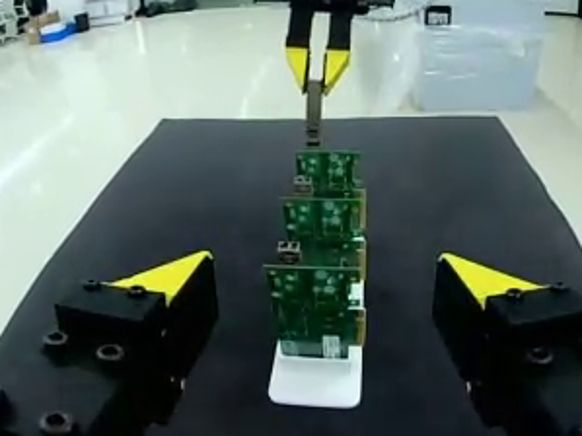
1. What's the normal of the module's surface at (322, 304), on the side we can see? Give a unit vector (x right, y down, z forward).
[-0.14, 0.62, -0.78]
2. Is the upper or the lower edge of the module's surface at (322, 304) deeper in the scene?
the lower edge
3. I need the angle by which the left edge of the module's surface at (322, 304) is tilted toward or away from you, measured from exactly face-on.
6° away from me
